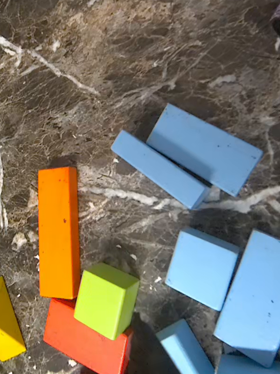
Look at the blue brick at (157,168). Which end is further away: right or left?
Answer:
Left
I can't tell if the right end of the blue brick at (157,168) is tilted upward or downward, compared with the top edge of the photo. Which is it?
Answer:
Down
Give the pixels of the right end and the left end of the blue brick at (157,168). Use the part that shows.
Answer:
(201,202) and (116,138)
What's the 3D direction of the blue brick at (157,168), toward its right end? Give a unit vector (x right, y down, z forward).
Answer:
[0.77, 0.59, -0.25]
